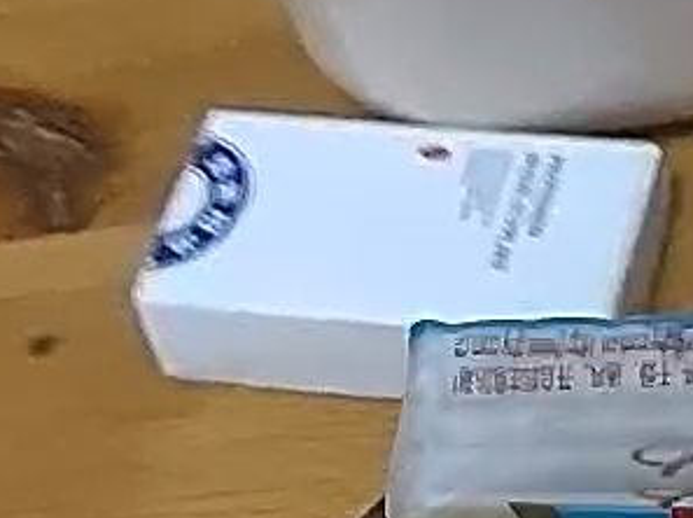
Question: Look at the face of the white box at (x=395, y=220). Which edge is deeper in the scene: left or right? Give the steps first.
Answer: Normal (right, down, forward): x=-0.24, y=-0.61, z=-0.75
Result: Left

